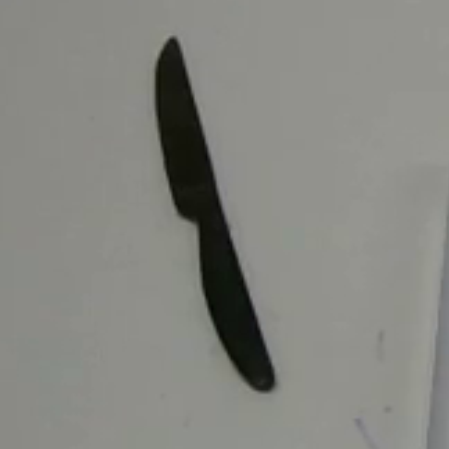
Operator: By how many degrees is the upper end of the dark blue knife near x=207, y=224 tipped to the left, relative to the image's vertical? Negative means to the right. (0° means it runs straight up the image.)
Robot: 16
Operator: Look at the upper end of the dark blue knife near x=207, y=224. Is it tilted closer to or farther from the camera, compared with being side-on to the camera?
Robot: Farther
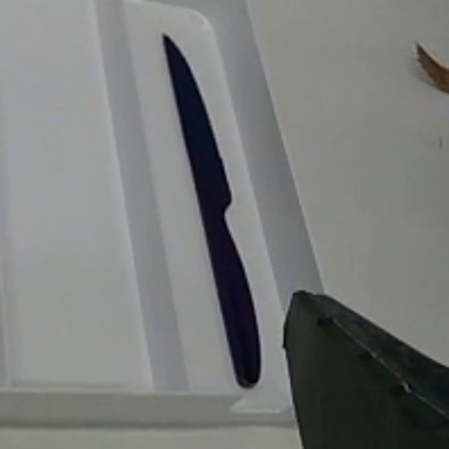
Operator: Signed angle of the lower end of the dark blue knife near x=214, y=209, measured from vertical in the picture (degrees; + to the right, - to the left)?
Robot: 13
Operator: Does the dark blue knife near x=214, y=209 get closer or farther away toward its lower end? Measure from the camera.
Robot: Closer
